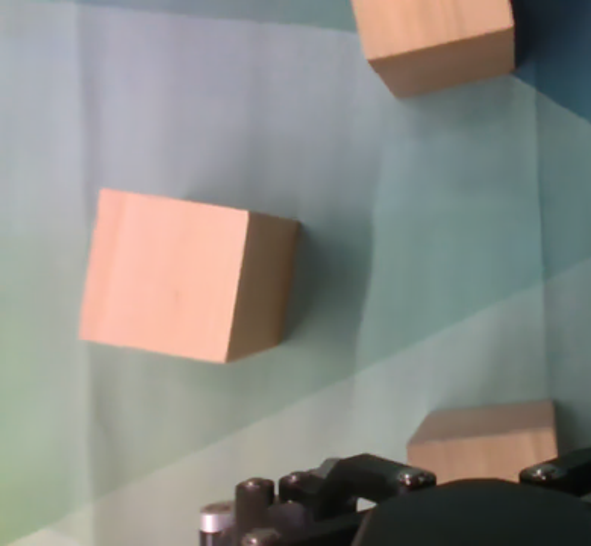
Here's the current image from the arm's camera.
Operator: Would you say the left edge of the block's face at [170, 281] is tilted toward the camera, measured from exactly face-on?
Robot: no
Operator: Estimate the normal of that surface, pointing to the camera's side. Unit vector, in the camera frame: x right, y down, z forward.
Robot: (-0.30, 0.00, -0.96)
